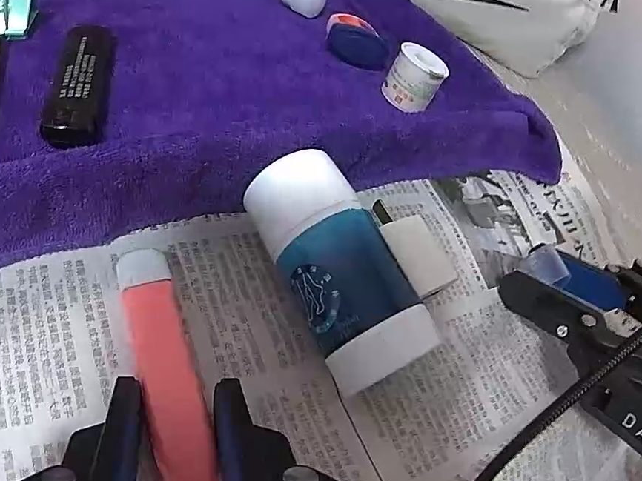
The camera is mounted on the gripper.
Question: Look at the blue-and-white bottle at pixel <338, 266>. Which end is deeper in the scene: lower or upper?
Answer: The upper end.

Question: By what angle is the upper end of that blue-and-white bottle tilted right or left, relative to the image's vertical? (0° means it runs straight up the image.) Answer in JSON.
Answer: {"direction": "left", "degrees": 29}

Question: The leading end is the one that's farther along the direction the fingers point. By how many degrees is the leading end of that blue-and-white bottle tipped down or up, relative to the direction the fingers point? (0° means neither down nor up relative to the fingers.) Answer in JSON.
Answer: {"direction": "up", "degrees": 48}

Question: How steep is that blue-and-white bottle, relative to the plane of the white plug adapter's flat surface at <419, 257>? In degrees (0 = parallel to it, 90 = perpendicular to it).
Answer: 2 degrees.

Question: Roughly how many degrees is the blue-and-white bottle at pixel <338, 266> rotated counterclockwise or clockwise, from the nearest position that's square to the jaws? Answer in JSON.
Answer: {"direction": "counterclockwise", "degrees": 26}

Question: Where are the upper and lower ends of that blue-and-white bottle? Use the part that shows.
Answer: <275, 160> and <395, 376>

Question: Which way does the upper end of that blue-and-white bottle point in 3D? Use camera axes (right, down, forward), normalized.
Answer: (-0.47, -0.81, 0.35)

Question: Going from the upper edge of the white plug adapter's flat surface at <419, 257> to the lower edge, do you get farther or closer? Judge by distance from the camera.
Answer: Closer.

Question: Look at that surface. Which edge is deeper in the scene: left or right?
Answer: The right edge.

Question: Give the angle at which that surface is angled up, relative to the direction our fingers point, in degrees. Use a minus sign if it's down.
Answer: 44

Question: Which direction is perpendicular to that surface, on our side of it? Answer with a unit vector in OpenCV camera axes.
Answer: (0.44, -0.53, -0.72)

